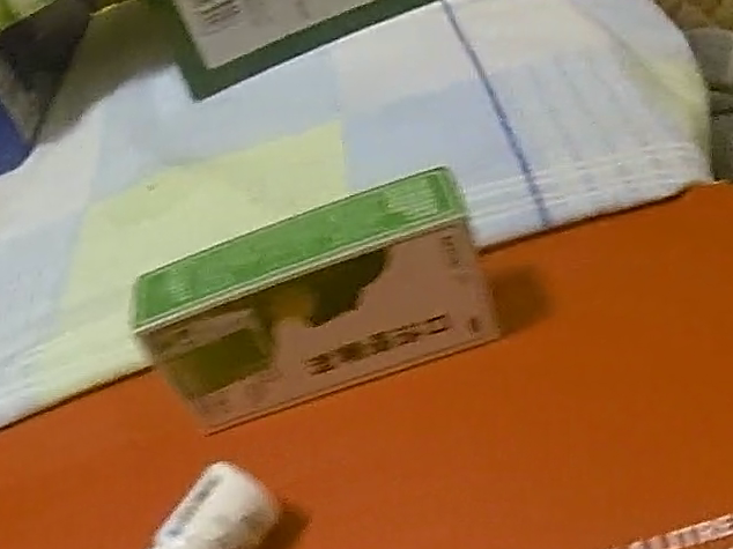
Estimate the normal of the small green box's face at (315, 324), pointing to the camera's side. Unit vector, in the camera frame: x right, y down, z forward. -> (0.13, 0.56, -0.82)
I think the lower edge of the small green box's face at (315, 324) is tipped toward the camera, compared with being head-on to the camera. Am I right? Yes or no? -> No
